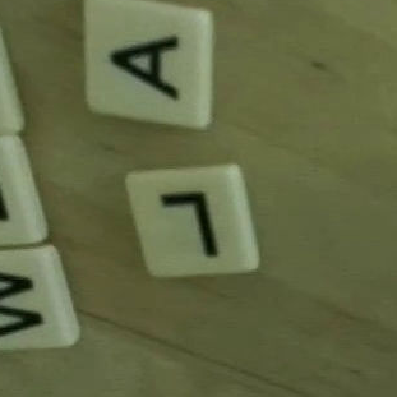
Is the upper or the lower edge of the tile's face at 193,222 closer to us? Upper
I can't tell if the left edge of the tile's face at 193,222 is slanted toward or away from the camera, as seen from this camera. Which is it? Away
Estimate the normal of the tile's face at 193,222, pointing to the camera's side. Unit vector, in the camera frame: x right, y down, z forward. x=-0.32, y=0.24, z=-0.92
